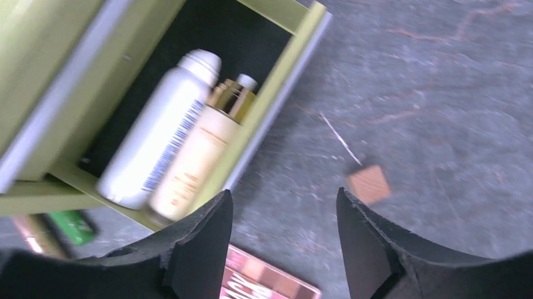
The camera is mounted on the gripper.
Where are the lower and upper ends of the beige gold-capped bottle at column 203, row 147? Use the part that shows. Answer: column 157, row 224 and column 246, row 74
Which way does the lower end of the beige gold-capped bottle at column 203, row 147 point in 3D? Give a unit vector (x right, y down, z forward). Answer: [-0.49, 0.86, -0.10]
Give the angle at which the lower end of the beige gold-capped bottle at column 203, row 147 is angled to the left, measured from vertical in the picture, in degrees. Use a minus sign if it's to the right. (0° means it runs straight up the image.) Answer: 31
